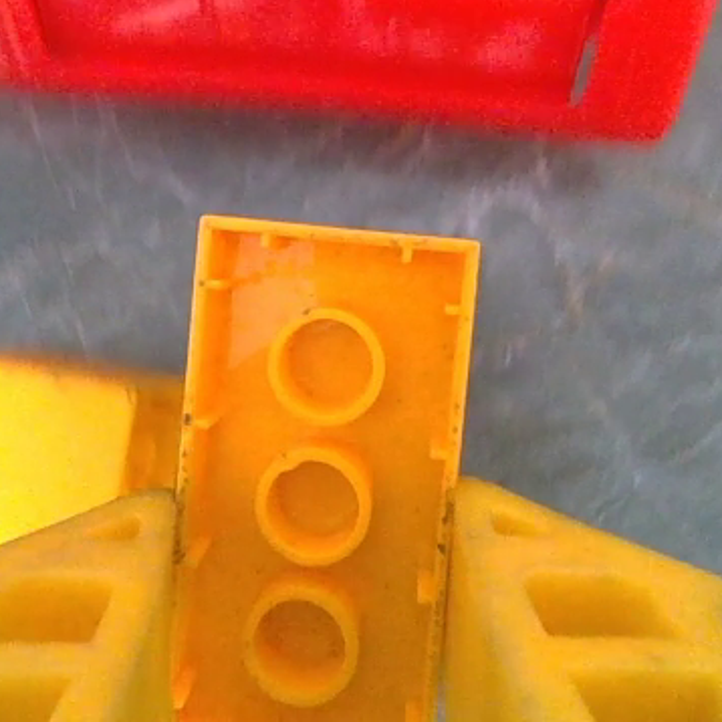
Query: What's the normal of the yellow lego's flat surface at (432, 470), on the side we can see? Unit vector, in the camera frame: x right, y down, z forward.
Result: x=0.00, y=0.07, z=-1.00
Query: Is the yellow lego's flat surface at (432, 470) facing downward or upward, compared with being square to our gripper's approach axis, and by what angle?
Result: Up by 31°.
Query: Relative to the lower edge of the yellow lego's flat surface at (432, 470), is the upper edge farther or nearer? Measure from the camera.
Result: Nearer.
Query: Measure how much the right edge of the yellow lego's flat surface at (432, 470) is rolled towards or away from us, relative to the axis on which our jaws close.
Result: Towards by 3°.
